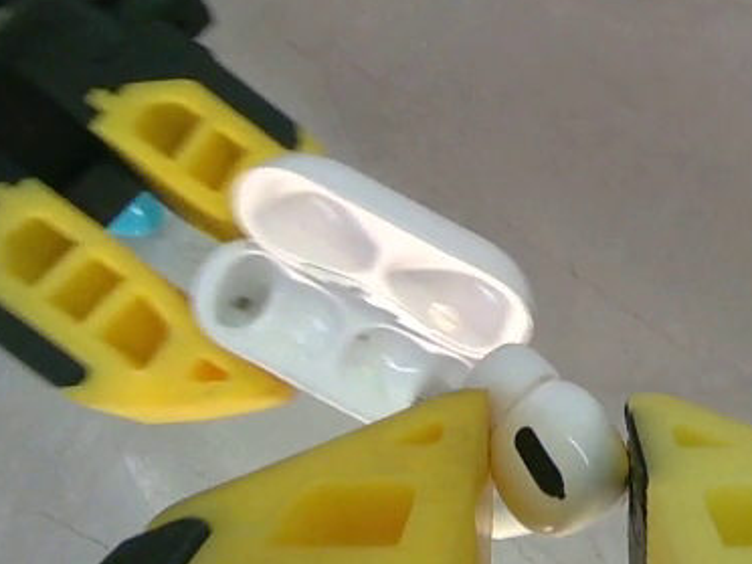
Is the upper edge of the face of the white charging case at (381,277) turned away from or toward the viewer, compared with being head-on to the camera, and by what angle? 35° toward
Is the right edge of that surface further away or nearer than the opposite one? nearer
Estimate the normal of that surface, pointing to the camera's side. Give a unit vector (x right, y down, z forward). (-0.40, 0.53, -0.75)
